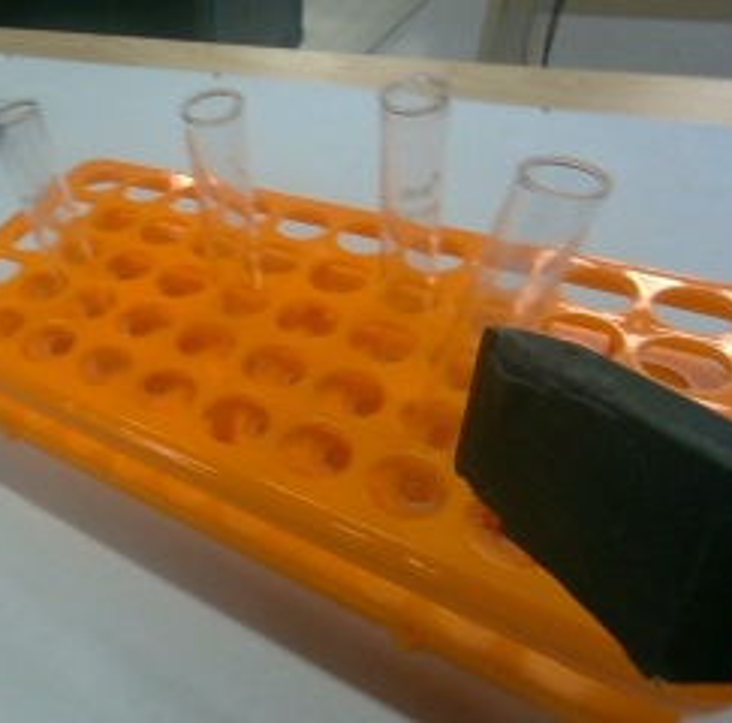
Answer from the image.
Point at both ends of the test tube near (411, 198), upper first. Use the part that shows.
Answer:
(414, 76) and (409, 311)
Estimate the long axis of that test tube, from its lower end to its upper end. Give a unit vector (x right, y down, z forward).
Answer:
x=-0.03, y=-0.59, z=-0.81
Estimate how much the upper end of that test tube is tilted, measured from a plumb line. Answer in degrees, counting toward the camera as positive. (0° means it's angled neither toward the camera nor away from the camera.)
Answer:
10
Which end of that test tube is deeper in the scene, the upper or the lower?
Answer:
Lower
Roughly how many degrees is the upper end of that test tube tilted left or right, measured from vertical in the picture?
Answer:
Right by 1 deg
